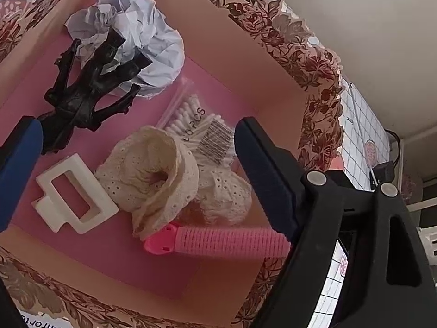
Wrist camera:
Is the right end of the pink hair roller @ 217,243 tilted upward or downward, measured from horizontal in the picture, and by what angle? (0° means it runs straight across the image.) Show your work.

Ends: right 290,243; left 144,235
Result: 3 degrees downward.

